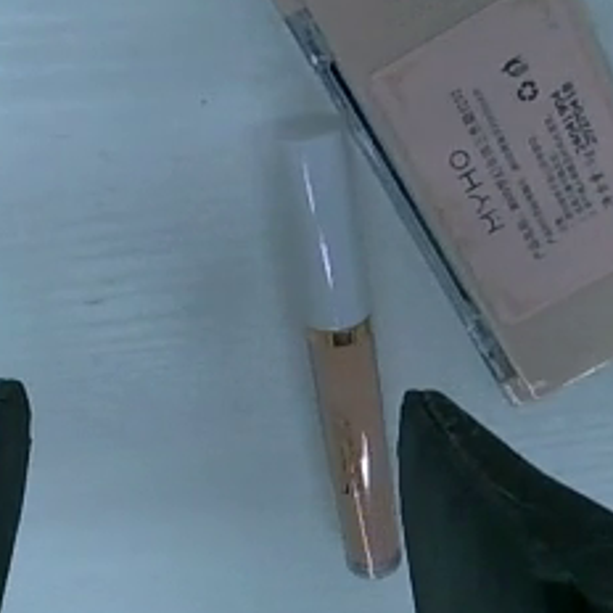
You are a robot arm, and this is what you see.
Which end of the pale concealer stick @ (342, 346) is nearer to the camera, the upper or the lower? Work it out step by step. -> Ends: lower (373, 577); upper (312, 120)
Axis, upper to lower (right, down, forward): (0.13, 0.90, 0.41)
Result: Upper
